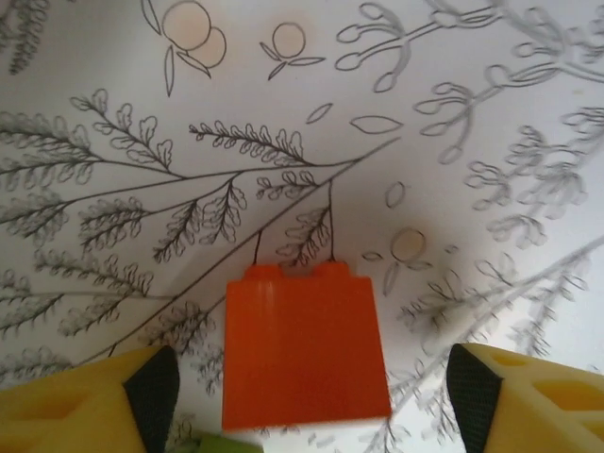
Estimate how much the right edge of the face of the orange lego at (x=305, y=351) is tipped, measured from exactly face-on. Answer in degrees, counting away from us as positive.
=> 8
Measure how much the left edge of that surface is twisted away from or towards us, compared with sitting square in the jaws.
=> 9 degrees towards us
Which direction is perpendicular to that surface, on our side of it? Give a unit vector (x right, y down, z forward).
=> (0.13, -0.39, -0.91)
